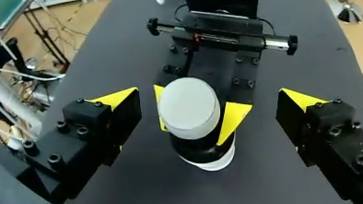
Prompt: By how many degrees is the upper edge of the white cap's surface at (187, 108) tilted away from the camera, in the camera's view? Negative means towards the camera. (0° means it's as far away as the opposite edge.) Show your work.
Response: Normal (right, down, forward): [-0.20, -0.36, -0.91]
Result: 19

